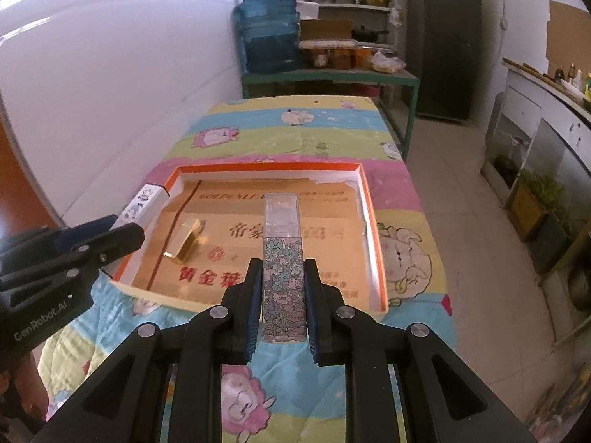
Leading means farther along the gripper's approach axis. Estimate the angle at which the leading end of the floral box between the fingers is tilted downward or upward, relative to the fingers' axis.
Up by 38°
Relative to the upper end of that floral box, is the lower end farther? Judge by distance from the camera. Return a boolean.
False
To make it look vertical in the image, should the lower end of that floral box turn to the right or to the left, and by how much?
Turn it left by 3°
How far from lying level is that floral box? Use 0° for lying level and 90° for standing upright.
10°
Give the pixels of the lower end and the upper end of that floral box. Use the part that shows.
(285, 343) and (279, 193)
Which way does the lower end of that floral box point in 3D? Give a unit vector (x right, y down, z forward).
[0.07, 0.84, -0.54]
